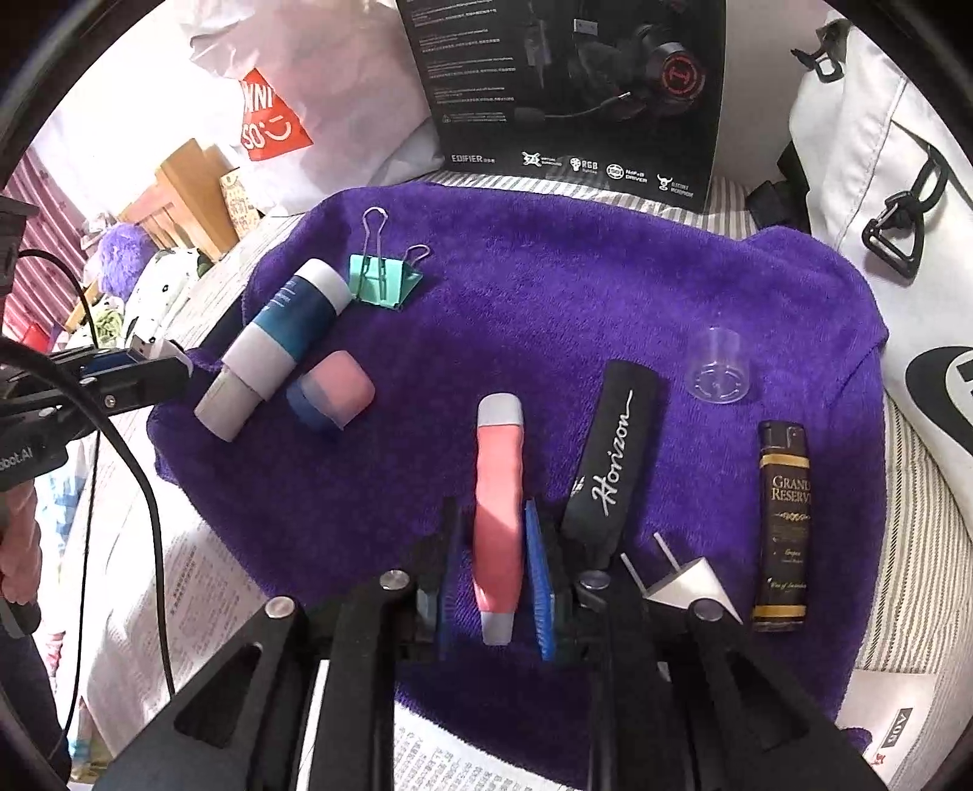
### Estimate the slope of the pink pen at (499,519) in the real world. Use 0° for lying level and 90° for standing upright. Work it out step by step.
Ends: lower (496,645); upper (502,393)
Axis, upper to lower (right, down, forward): x=-0.04, y=0.89, z=-0.46
Up: x=-0.20, y=-0.52, z=-0.83
Result: 4 deg

